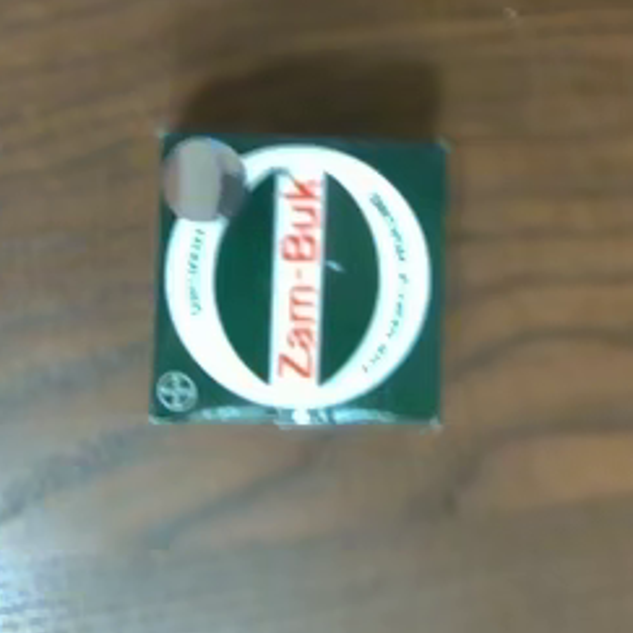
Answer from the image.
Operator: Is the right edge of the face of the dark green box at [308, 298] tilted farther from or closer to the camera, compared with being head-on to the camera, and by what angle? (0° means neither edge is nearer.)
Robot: 5 deg farther
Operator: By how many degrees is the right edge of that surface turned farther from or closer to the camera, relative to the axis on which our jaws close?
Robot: 6 deg farther
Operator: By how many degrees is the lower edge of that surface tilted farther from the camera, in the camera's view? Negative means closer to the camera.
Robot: 8
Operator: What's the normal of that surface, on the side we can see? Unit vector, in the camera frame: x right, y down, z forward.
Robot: (0.09, 0.15, -0.98)
